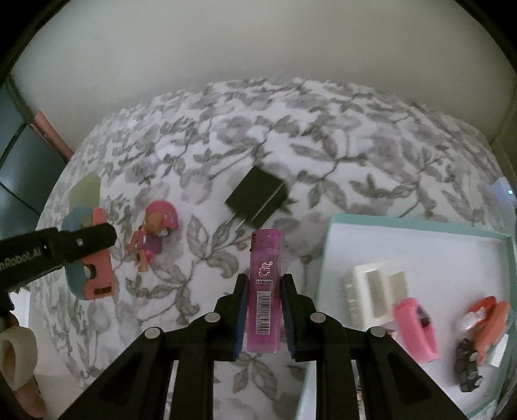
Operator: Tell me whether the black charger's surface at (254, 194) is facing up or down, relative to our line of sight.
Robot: Up.
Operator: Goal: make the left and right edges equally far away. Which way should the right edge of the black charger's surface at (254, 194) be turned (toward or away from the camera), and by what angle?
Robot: Turn it away from the camera by 19°.
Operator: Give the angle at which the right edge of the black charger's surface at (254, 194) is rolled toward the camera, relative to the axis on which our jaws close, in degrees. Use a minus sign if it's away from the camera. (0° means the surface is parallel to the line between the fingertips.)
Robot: 15
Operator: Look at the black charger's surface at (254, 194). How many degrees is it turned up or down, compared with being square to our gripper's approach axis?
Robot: Up by 35°.
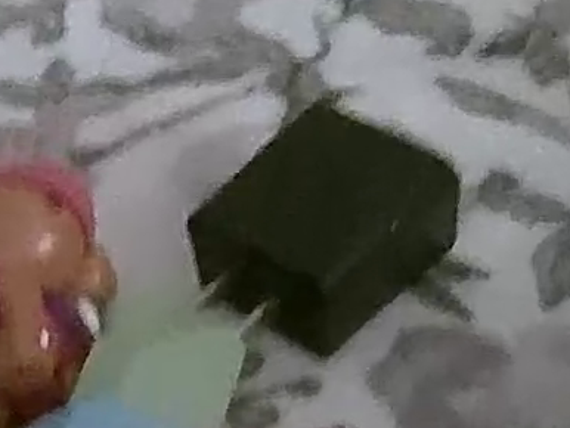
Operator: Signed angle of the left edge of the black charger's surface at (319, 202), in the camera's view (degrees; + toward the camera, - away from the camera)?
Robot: -4
